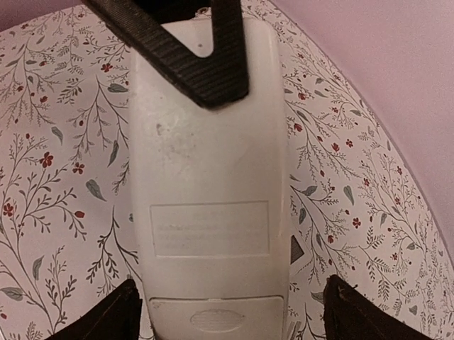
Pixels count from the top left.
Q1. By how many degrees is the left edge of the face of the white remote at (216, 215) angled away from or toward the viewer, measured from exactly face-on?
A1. away by 3°

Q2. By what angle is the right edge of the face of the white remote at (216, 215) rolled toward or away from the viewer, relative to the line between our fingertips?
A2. 0°

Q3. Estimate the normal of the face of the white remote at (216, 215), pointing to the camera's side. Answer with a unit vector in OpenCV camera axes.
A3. [-0.01, 0.04, -1.00]

